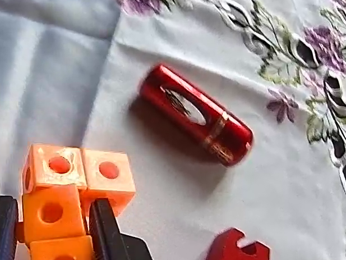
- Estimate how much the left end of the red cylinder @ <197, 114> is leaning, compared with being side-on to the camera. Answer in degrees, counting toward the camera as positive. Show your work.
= Ends: left <147, 75>; right <246, 154>
Axis, right to left (right, down, forward): [-0.79, -0.61, 0.02]
Result: 0
